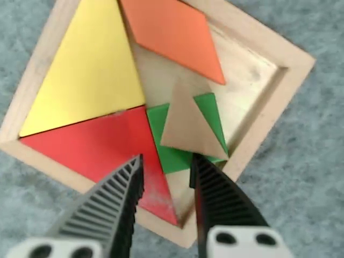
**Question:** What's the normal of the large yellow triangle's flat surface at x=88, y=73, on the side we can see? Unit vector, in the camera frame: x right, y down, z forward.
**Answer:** (-0.05, 0.22, -0.97)

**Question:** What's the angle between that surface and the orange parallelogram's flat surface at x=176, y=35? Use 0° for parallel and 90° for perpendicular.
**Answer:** 3 degrees

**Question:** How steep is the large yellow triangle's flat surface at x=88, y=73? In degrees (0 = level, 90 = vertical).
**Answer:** 1 degree

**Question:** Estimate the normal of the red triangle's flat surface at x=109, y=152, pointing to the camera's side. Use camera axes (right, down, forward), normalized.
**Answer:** (-0.02, 0.23, -0.97)

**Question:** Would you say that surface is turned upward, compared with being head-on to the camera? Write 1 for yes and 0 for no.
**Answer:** 0

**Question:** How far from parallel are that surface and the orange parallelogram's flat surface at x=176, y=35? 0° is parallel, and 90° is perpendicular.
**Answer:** 2 degrees

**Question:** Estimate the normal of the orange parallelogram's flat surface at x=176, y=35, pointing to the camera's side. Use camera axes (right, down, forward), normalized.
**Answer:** (0.00, 0.21, -0.98)

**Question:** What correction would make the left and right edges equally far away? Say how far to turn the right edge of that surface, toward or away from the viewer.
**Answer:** turn it toward the viewer by 1 degree

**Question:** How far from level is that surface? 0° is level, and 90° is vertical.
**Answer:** 3 degrees

